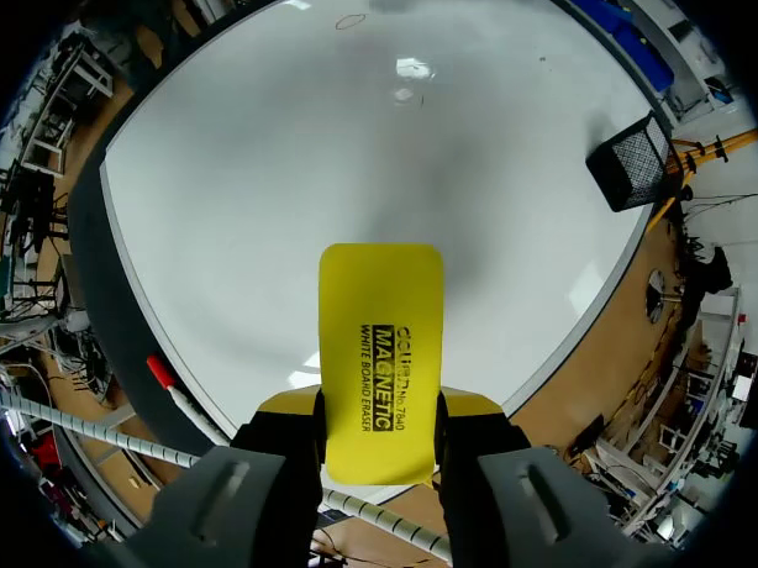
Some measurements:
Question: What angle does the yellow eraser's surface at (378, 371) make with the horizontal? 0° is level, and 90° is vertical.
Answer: 6 deg

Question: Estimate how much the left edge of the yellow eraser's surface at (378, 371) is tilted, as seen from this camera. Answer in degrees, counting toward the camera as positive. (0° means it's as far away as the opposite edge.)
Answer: 0

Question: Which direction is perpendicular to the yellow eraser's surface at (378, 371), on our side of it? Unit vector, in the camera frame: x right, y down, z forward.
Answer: [0.00, -0.08, -1.00]

